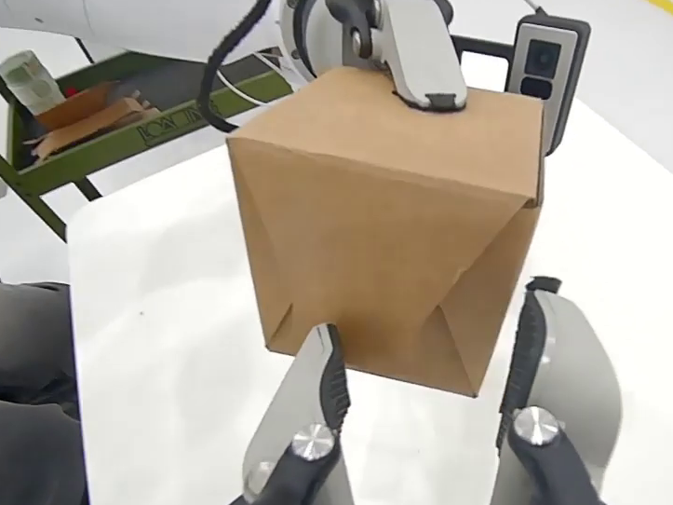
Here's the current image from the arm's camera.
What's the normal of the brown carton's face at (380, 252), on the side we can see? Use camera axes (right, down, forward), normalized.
[-0.35, 0.45, -0.82]

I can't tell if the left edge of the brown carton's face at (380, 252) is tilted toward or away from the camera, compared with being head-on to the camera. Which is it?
away

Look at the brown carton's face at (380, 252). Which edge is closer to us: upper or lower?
upper

